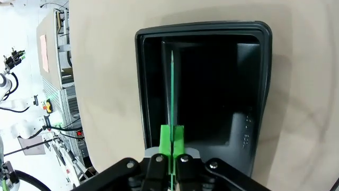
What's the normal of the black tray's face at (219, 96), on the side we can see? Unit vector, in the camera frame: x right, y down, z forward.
[-0.67, 0.25, -0.70]

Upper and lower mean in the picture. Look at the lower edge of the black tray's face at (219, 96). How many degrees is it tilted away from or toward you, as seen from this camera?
Away by 17 degrees.

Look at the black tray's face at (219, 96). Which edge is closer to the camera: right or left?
Right.

